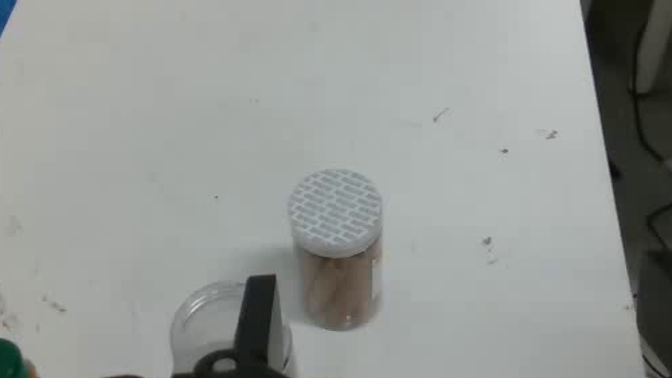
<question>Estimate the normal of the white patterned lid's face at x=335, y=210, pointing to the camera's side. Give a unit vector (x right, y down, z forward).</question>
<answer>(-0.02, -0.60, -0.80)</answer>
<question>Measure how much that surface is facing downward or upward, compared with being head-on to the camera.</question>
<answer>up by 35°</answer>
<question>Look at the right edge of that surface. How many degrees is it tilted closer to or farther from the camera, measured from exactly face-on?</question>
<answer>closer by 2°</answer>
